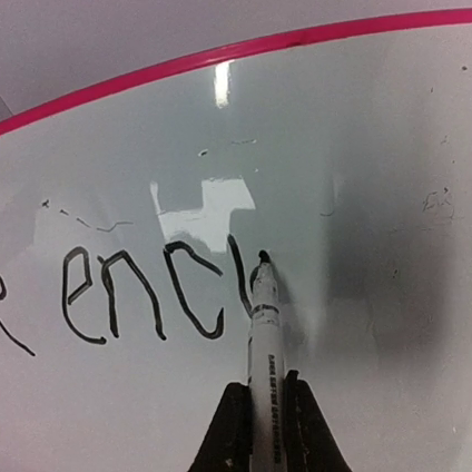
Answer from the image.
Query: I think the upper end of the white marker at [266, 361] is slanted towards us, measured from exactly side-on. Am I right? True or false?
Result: False.
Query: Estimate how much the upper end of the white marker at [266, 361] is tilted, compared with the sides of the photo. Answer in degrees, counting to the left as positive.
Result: 1
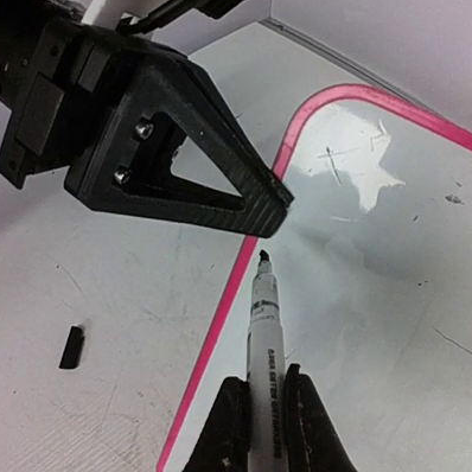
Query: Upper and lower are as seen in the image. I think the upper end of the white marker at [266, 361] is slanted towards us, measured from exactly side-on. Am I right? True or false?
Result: False.
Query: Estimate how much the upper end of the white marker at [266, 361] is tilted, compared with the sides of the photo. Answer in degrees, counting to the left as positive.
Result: 1
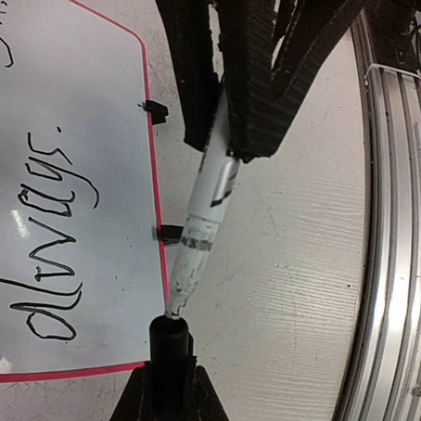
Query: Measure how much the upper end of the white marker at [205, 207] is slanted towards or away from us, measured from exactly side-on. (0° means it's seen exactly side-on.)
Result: 7 degrees towards.
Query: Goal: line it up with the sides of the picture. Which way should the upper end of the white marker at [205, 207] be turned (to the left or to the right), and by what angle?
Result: Turn it 14 degrees left.
